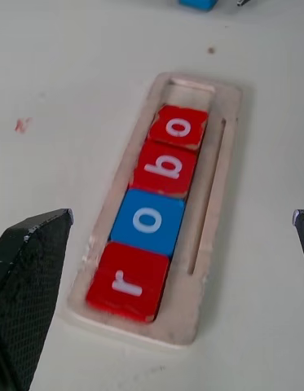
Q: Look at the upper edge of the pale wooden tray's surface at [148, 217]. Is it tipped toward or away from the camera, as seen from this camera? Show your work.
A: Normal (right, down, forward): x=0.06, y=-0.51, z=-0.86
Result: away
